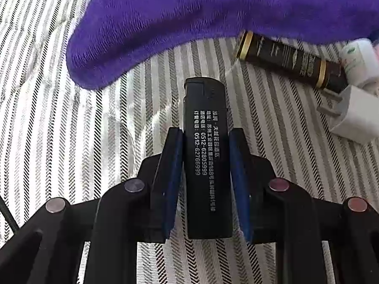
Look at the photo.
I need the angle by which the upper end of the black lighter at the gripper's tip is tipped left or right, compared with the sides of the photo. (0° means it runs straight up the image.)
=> 2° left
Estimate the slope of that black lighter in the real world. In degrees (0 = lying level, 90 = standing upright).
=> 1°
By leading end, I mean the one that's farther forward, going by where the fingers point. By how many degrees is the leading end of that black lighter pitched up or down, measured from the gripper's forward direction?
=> 44° up
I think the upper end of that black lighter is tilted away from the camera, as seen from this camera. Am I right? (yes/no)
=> yes
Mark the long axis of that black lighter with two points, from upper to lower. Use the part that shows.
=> (x=204, y=76) and (x=210, y=239)
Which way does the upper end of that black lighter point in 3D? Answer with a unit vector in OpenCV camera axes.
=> [-0.01, -0.97, 0.25]
